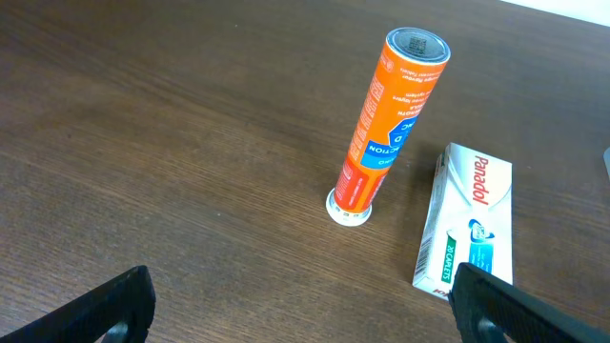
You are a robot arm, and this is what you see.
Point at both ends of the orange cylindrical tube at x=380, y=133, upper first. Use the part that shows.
x=426, y=31 and x=339, y=223
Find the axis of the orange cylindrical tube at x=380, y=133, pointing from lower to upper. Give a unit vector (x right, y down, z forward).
x=0.11, y=-0.58, z=-0.81
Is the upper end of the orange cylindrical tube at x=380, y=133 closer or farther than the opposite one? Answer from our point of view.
Closer
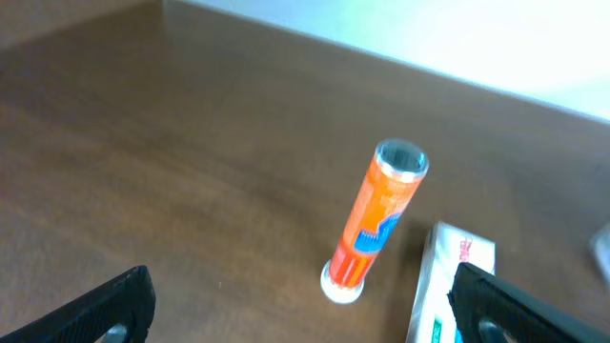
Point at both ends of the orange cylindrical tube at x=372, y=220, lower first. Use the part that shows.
x=333, y=299 and x=410, y=142
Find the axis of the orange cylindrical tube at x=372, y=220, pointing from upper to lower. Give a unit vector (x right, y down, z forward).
x=-0.15, y=0.71, z=0.69
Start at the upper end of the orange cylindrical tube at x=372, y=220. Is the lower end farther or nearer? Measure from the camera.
Farther
